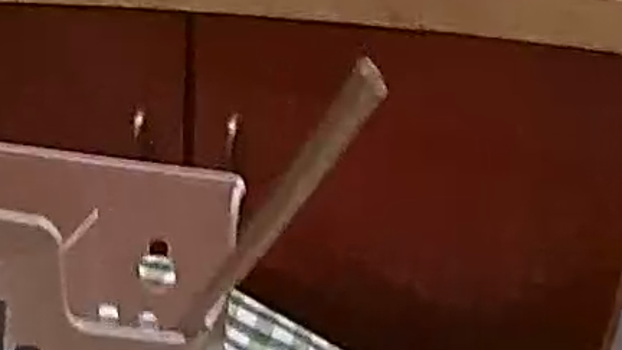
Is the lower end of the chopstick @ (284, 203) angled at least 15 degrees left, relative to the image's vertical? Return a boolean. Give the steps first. Ends: lower (180, 334); upper (381, 68)
Result: true
